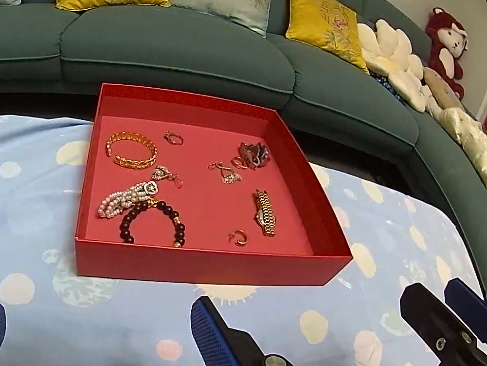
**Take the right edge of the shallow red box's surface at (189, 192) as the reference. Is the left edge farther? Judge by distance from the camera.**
no

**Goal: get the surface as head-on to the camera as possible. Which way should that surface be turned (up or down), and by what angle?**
turn it 46 degrees down

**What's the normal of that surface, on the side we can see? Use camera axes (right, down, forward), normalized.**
[0.37, -0.71, -0.60]

